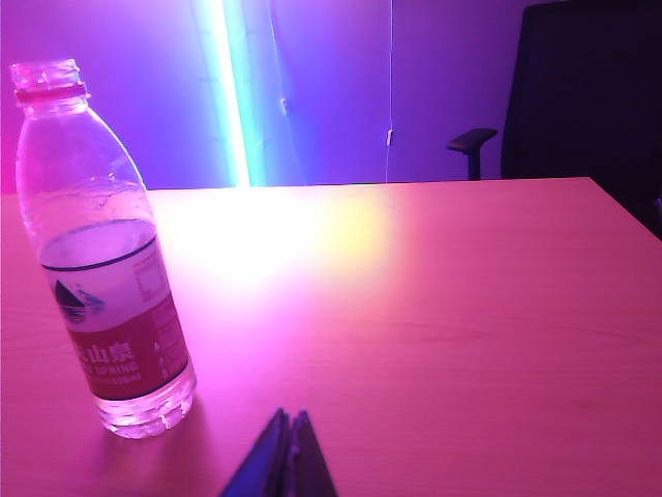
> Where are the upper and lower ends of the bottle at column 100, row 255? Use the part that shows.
column 36, row 61 and column 160, row 432
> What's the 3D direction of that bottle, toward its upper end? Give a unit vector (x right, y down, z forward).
[-0.13, -0.92, -0.37]
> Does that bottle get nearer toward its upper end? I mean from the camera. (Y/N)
Y
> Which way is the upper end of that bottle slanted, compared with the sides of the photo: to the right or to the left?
left
